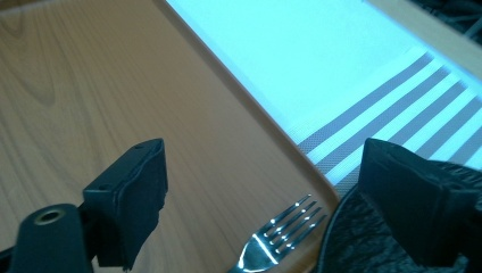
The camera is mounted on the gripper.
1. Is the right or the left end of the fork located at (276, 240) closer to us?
the left end
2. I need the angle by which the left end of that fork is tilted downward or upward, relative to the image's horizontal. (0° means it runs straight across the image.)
34° downward
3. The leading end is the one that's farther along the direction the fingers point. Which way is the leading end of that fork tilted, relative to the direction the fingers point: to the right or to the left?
to the right
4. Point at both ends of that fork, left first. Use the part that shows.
(228, 271) and (321, 209)
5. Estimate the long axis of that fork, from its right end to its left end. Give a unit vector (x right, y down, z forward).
(-0.85, 0.42, -0.31)
